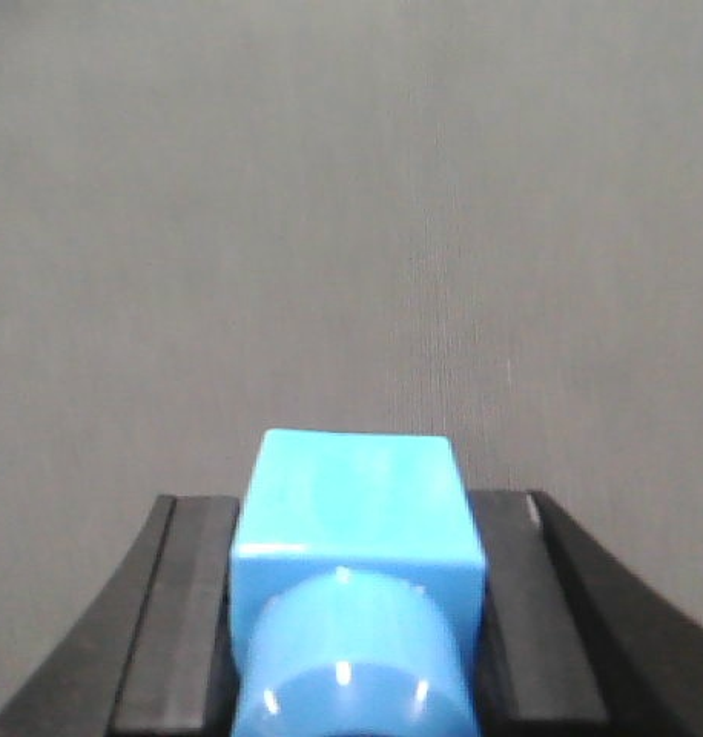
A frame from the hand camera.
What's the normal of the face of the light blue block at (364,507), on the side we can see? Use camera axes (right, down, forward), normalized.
x=0.06, y=-0.91, z=-0.40
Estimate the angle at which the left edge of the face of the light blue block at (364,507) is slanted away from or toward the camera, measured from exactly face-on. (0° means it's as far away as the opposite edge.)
Toward the camera by 7 degrees
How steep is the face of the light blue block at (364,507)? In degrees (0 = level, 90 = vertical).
28 degrees
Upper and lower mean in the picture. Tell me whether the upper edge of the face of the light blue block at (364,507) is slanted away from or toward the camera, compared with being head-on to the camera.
Away from the camera
